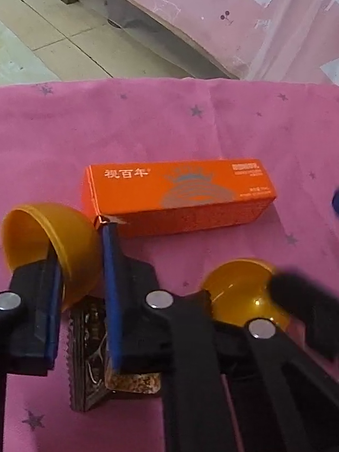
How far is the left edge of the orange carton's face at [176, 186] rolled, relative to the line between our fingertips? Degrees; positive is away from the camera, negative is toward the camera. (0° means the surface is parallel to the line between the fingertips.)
-8
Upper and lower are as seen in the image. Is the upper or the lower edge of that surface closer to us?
Lower
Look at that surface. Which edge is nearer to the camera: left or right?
Left
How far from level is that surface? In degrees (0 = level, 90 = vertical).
3°
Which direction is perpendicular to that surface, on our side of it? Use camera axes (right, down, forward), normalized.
x=0.36, y=-0.41, z=-0.84
